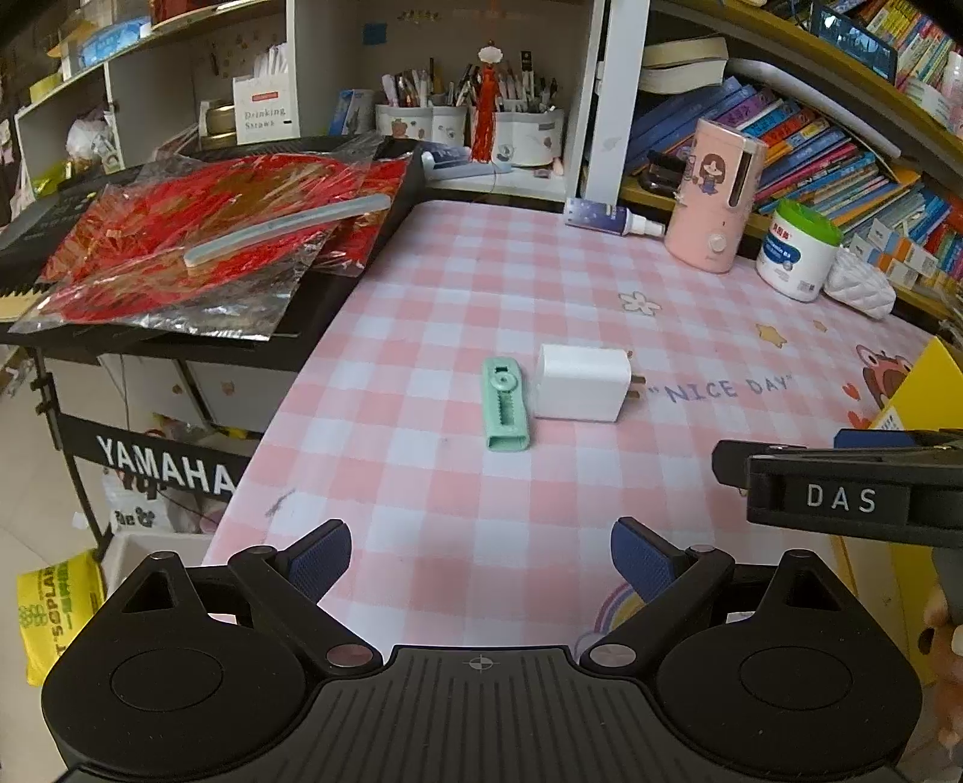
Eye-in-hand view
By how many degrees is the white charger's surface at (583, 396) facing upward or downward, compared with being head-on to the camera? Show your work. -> Normal (right, down, forward): (-0.06, 0.68, -0.73)
Result: 44° downward
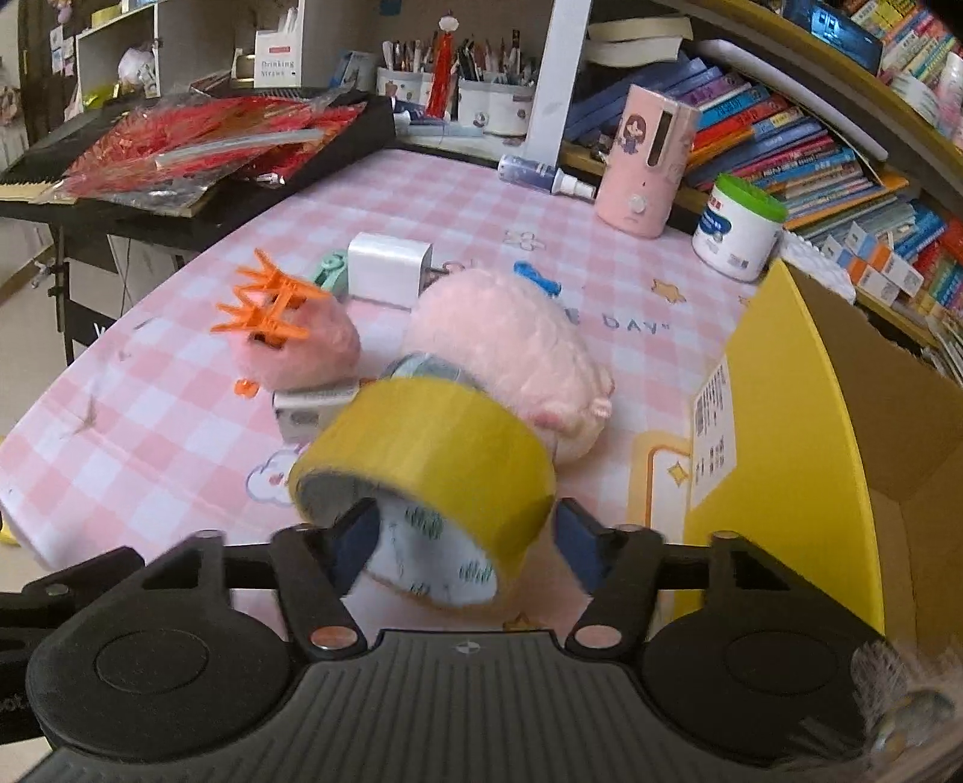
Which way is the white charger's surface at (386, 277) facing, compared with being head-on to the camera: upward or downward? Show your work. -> Normal (right, down, forward): (-0.21, 0.65, -0.73)
Result: downward
